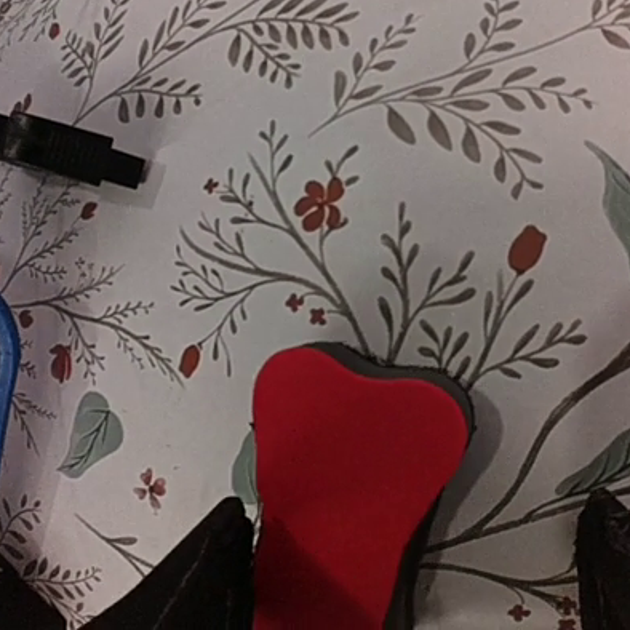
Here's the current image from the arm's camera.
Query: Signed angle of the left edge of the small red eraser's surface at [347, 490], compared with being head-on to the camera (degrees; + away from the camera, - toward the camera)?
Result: 18
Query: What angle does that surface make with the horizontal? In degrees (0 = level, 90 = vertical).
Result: 8°.
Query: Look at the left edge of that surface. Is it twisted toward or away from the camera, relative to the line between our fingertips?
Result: Away.
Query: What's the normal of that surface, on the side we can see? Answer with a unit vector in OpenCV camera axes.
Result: [-0.35, 0.03, -0.94]
